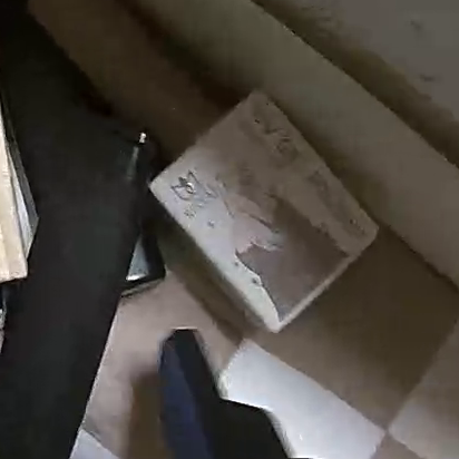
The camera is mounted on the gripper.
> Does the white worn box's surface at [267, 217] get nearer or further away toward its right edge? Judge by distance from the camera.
further away
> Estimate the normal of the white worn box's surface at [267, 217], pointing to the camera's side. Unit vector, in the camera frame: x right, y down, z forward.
[0.23, -0.03, -0.97]
